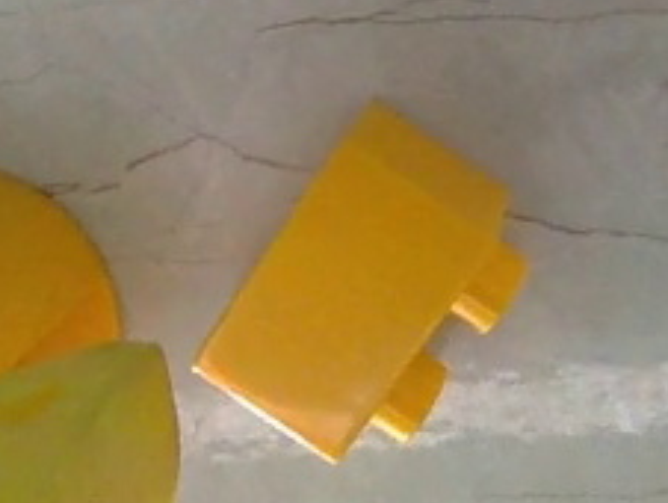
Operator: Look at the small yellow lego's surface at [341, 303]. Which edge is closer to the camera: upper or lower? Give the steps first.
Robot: Normal (right, down, forward): [-0.20, 0.36, -0.91]
Result: the upper edge
